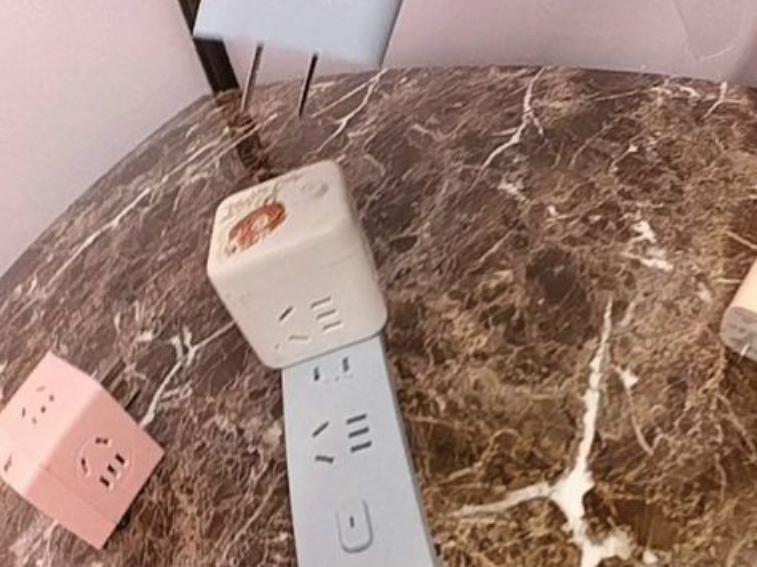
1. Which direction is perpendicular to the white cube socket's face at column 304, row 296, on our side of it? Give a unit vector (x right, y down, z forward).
x=0.16, y=0.60, z=-0.78
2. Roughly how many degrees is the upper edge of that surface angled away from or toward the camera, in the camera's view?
38 degrees toward
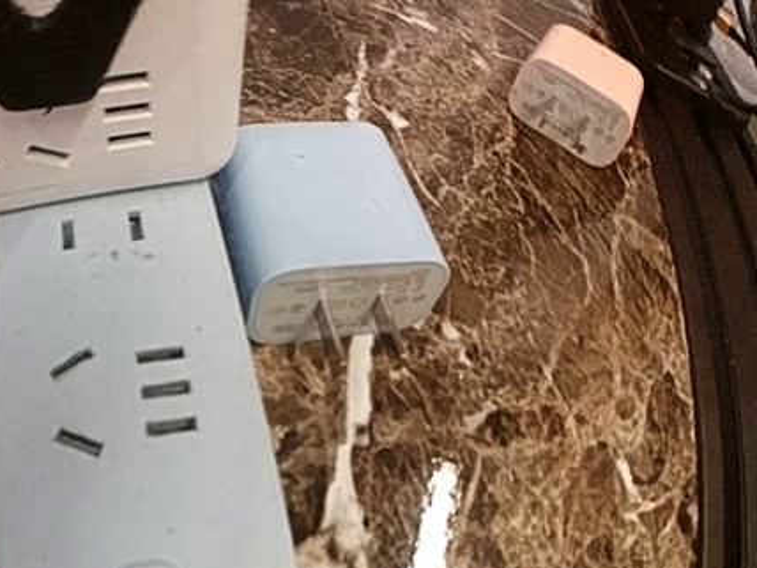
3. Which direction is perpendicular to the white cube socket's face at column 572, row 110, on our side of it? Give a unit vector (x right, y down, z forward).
x=-0.47, y=0.60, z=-0.65
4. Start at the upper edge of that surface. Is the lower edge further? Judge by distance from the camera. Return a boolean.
true
